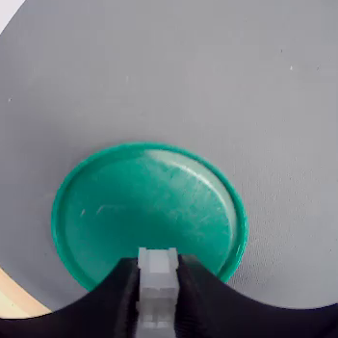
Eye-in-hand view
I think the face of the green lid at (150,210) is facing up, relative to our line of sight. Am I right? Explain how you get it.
Normal (right, down, forward): (-0.03, 0.15, -0.99)
Result: No
